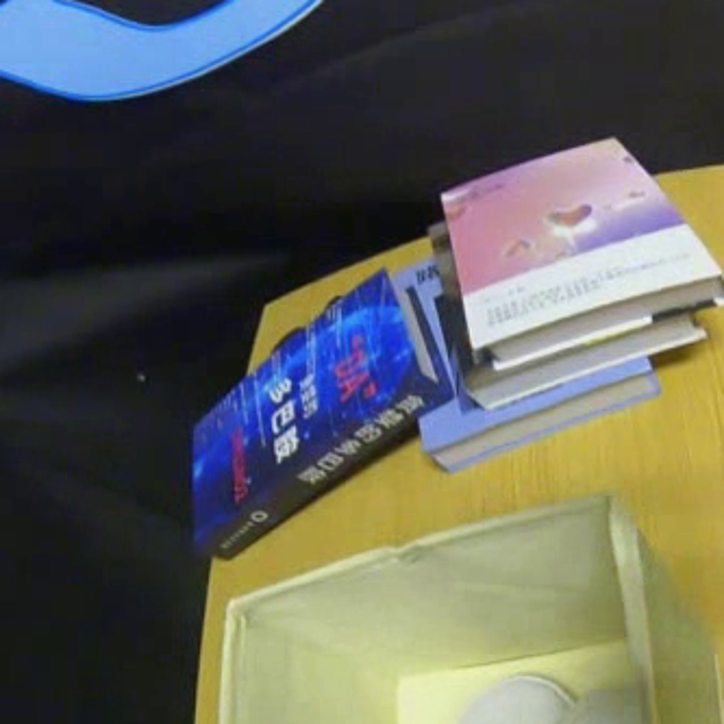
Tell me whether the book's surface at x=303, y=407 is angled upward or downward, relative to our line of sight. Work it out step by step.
Normal (right, down, forward): x=-0.71, y=-0.46, z=-0.54
Result: up
